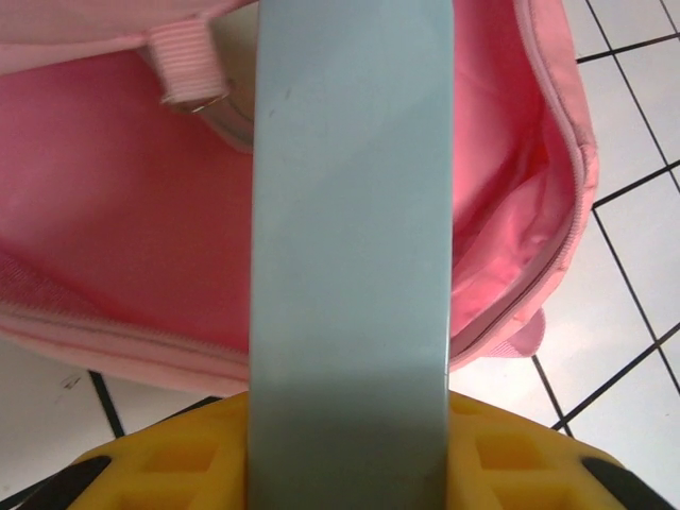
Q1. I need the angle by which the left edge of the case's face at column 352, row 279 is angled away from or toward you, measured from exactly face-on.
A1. Toward by 2 deg

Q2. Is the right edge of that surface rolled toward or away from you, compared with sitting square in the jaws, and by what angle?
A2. Away by 1 deg

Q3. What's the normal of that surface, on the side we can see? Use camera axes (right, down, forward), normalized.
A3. (0.01, -0.03, -1.00)

